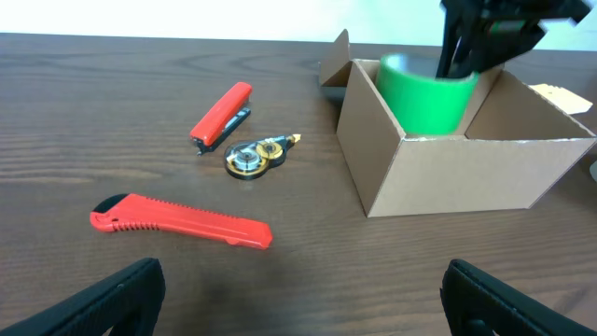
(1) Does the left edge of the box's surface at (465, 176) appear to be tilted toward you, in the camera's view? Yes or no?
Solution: Yes.
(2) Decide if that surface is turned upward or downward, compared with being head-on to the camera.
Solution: Downward.
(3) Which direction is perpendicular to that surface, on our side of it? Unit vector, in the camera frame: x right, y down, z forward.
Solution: x=0.10, y=0.72, z=-0.69
